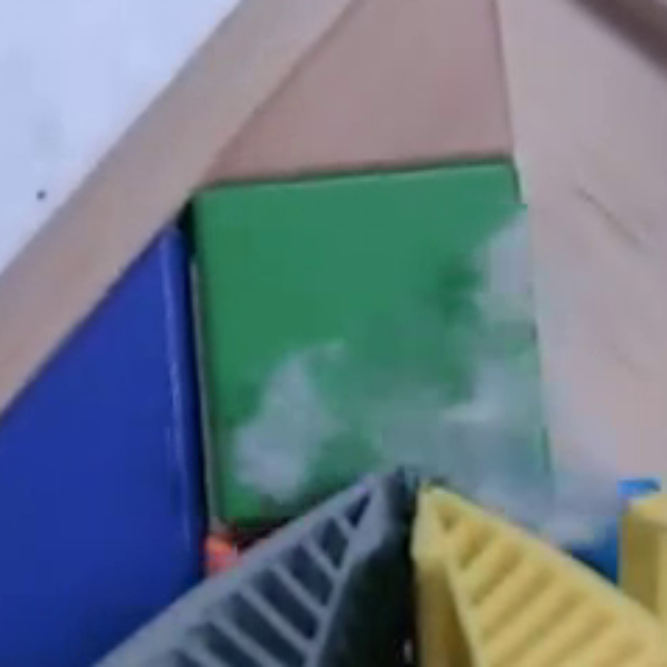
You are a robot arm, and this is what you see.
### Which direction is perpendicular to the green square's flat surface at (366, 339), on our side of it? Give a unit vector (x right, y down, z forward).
[-0.03, -0.03, -1.00]

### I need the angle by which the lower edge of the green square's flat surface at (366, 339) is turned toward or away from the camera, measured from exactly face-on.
toward by 1 degree

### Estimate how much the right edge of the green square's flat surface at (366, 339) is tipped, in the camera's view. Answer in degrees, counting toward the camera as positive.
0

